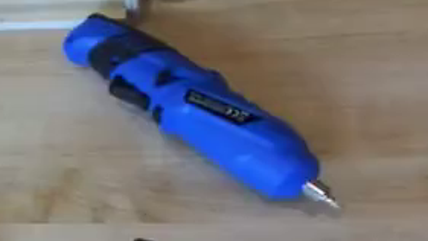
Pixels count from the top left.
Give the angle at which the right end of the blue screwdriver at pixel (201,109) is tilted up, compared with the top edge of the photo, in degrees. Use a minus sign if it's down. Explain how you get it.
Ends: right (337,206); left (76,21)
Result: -35
